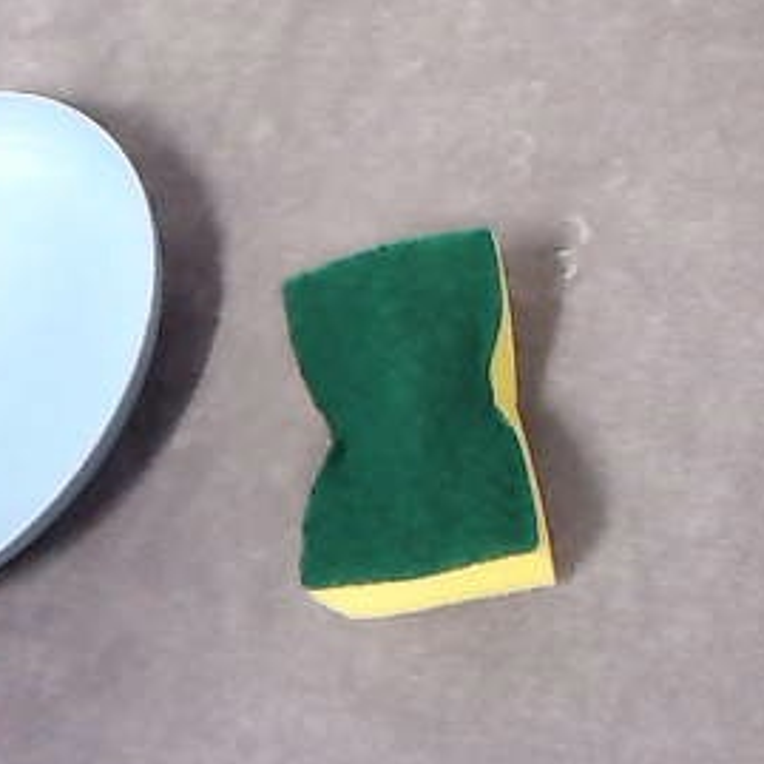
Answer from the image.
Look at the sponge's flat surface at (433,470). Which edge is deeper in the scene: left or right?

left

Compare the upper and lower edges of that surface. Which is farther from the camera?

upper

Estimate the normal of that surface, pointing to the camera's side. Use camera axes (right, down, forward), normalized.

x=-0.35, y=-0.34, z=-0.87

